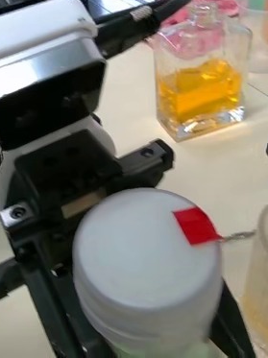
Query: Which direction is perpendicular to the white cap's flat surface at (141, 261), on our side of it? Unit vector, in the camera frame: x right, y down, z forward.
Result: (-0.06, -0.63, -0.77)
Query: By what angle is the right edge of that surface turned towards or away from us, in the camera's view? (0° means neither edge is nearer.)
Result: 3° towards.
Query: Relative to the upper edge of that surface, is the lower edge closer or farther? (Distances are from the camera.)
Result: Closer.
